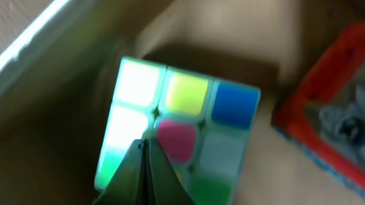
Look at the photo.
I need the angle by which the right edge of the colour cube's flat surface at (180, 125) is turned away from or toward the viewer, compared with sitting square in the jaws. Toward the viewer by 6°
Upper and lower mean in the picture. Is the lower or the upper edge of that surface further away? The lower edge
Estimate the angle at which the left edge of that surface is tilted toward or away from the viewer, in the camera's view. Toward the viewer by 2°
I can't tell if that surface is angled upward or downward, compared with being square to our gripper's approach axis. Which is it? Upward
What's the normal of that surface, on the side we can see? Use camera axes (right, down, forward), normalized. [0.05, 0.13, -0.99]
